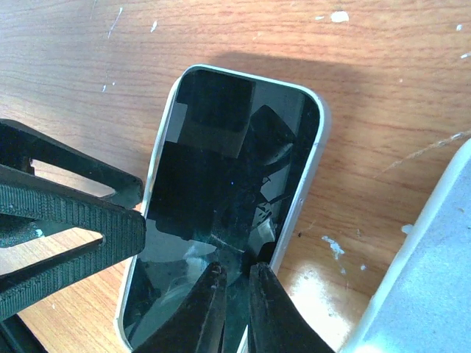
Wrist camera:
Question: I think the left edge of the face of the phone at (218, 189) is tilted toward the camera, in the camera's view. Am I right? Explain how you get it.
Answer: Normal (right, down, forward): x=-0.55, y=0.04, z=-0.83
Result: nope

